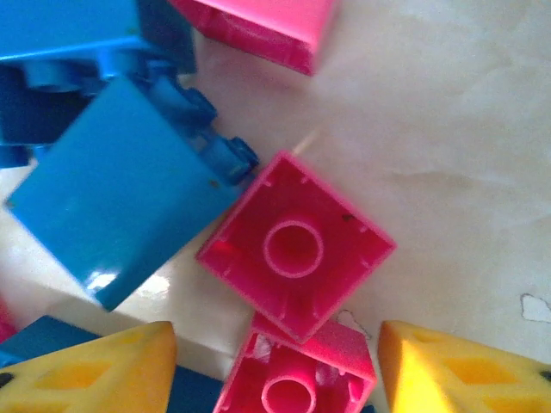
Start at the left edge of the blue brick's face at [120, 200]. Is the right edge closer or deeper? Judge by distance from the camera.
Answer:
closer
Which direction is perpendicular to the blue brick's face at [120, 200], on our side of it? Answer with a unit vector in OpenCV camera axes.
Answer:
x=-0.10, y=0.19, z=-0.98
